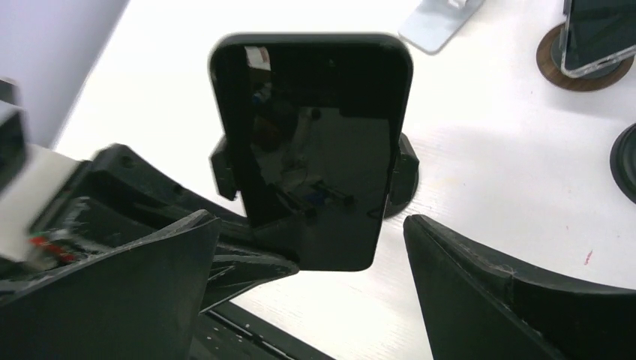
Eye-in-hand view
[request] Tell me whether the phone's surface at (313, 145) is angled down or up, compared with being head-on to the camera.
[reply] down
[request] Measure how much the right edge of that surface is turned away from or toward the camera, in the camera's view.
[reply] 2° toward the camera
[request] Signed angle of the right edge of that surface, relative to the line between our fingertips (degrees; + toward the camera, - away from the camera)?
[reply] 1
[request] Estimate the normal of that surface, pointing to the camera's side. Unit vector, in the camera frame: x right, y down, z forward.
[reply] [-0.02, 0.70, -0.72]
